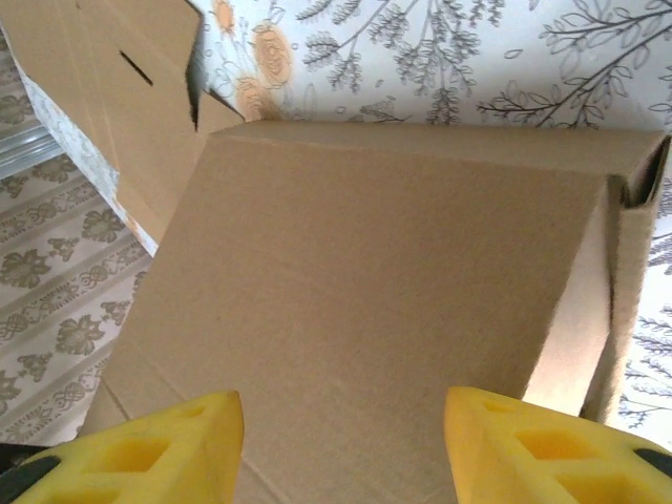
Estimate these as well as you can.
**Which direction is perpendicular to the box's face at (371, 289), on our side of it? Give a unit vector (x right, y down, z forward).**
[-0.60, -0.30, -0.74]

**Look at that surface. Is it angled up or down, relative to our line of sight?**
up

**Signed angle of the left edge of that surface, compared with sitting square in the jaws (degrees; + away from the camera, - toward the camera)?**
36

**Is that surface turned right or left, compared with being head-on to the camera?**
left

